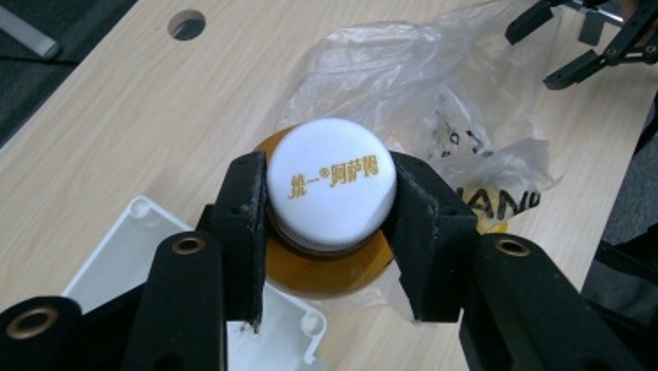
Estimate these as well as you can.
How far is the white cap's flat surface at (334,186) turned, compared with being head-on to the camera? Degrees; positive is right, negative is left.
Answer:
4
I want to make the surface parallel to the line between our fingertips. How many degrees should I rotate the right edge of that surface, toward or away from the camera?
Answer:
turn it away from the camera by 2 deg
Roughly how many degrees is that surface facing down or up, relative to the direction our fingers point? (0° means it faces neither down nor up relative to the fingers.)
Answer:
up by 36 deg
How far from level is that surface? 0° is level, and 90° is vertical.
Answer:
3 deg
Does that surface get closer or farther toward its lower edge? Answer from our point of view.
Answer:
closer
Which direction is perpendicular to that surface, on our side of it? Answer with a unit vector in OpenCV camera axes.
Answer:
x=0.06, y=-0.25, z=-0.97
